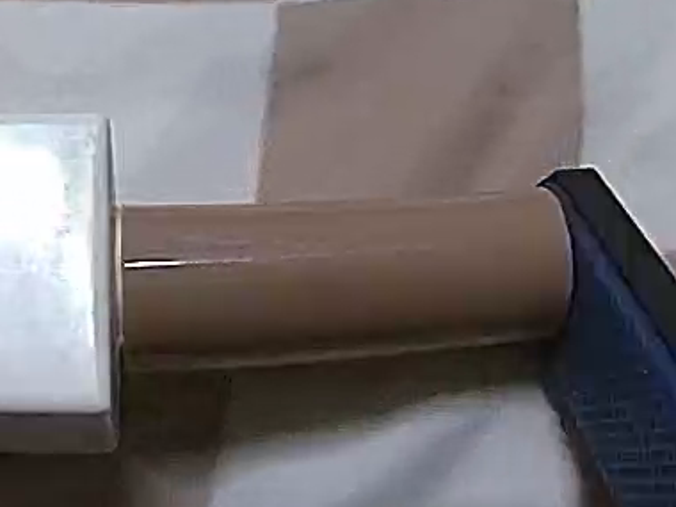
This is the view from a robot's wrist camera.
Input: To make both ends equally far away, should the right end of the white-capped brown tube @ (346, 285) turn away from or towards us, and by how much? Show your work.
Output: Ends: right (570, 264); left (121, 294)
Axis, left to right (right, down, forward): (0.98, -0.05, 0.19)
Result: Turn it 12° towards us
